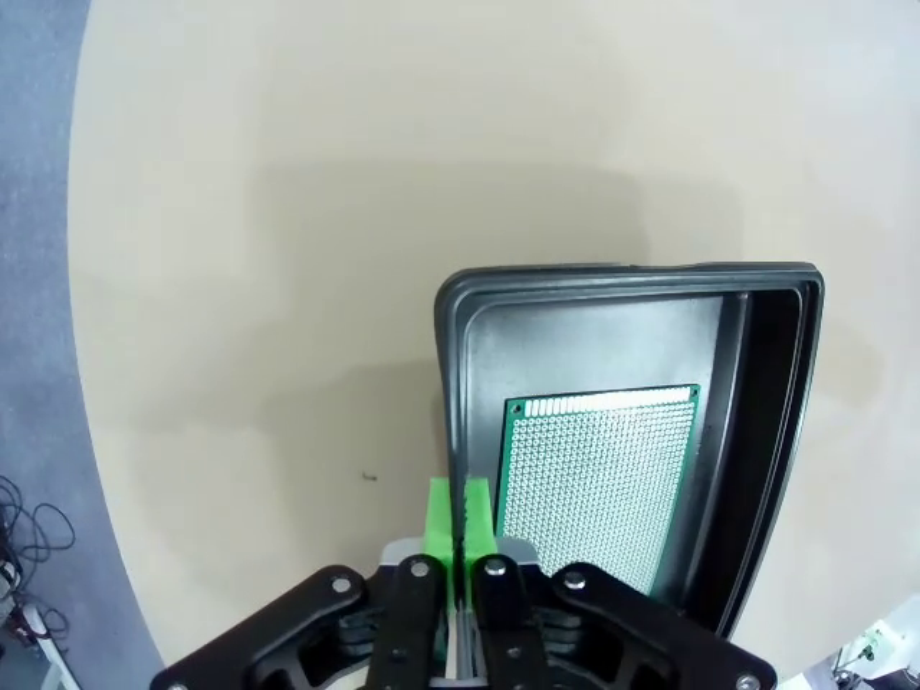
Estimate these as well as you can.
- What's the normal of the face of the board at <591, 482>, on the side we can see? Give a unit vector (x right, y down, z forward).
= x=0.18, y=0.29, z=-0.94
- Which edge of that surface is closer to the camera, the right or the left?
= Left
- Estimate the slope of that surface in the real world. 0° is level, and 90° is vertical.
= 5 degrees
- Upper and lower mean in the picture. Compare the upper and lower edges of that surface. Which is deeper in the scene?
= Lower
